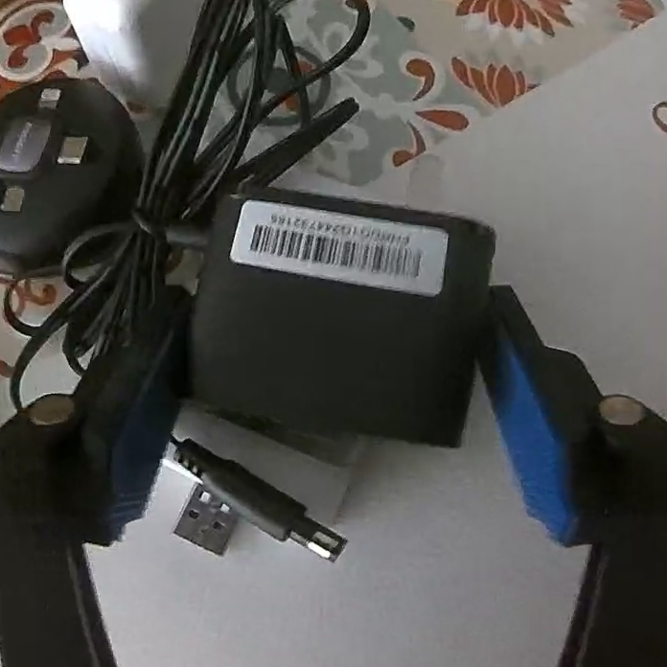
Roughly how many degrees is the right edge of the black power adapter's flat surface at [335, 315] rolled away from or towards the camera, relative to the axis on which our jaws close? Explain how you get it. Normal (right, down, forward): [-0.02, -0.06, -1.00]
Line between the fingertips: [1.00, 0.00, 0.01]
Result: Towards the camera by 2 deg
